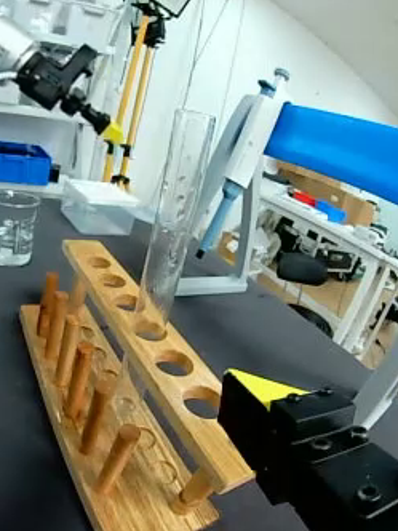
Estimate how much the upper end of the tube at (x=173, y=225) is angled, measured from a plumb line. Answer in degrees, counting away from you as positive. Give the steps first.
Ends: upper (x=196, y=112); lower (x=145, y=338)
Axis, lower to upper (right, down, forward): [0.26, -0.87, -0.42]
Up: [0.29, -0.89, -0.35]
Result: -4
